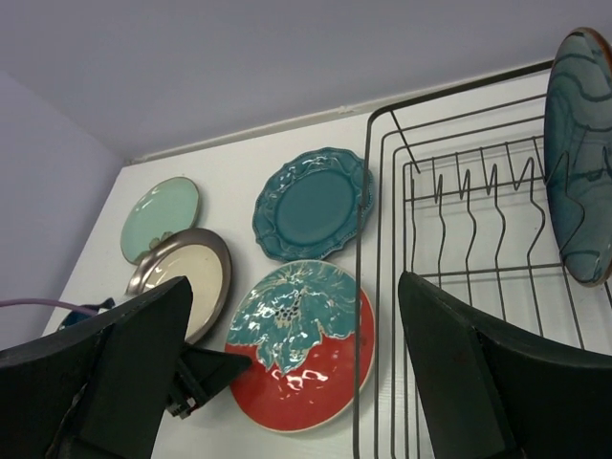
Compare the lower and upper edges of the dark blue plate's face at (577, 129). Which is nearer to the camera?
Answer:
the upper edge
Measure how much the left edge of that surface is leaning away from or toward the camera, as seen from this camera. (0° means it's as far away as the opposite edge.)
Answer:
71° away from the camera
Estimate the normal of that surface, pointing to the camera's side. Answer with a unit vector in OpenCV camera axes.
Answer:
(-0.92, 0.21, 0.32)
